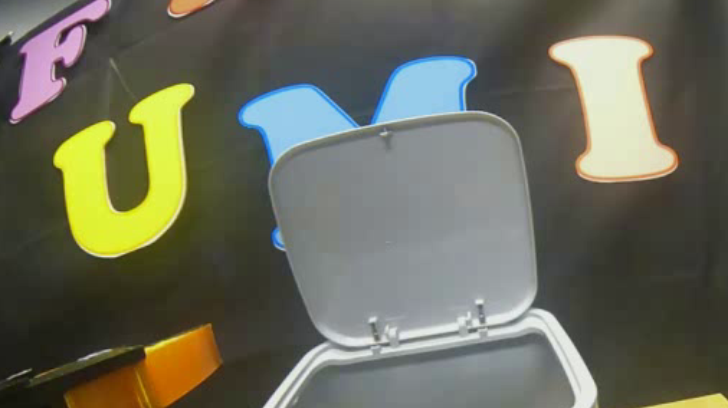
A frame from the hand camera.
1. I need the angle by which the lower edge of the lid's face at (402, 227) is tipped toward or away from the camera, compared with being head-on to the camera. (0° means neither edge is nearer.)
9 degrees away.
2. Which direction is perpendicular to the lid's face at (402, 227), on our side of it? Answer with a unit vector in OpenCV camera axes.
x=-0.13, y=0.10, z=-0.99
